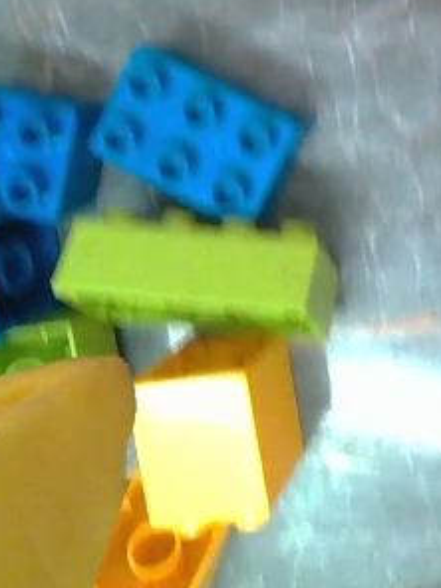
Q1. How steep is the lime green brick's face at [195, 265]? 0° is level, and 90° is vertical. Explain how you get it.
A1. Normal (right, down, forward): [-0.30, -0.26, -0.92]
Up: [-0.37, 0.30, -0.88]
Result: 33°

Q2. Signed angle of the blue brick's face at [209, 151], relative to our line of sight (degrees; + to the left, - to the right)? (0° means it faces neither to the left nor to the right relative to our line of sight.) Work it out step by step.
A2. Normal (right, down, forward): [-0.36, 0.28, -0.89]
Result: 22

